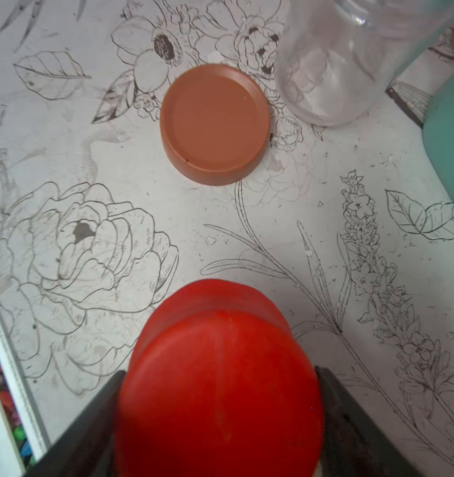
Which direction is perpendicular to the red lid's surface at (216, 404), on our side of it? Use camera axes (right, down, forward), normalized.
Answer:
(0.10, -0.02, -1.00)
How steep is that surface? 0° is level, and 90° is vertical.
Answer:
6 degrees
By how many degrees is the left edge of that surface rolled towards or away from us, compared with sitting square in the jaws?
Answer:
5 degrees towards
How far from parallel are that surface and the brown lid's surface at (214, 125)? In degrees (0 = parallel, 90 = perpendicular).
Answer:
6 degrees
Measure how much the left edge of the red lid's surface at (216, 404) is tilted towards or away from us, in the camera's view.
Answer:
4 degrees towards
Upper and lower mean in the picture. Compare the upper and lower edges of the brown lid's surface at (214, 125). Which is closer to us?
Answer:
lower
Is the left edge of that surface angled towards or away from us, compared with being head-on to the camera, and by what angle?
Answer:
2 degrees towards
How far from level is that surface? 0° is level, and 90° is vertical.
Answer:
0 degrees
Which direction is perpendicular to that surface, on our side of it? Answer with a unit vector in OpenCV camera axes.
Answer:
(0.07, -0.11, -0.99)
